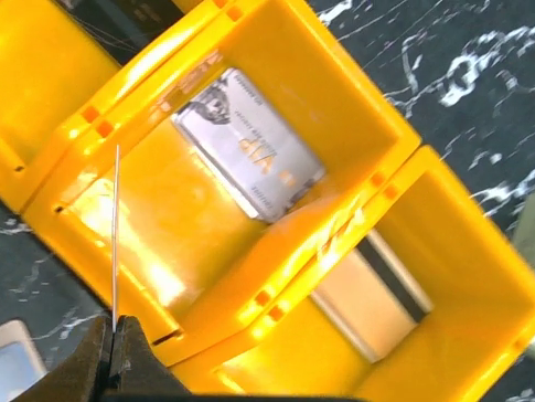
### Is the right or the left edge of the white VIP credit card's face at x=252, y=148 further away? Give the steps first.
Normal (right, down, forward): [0.38, -0.13, -0.92]
Result: Right

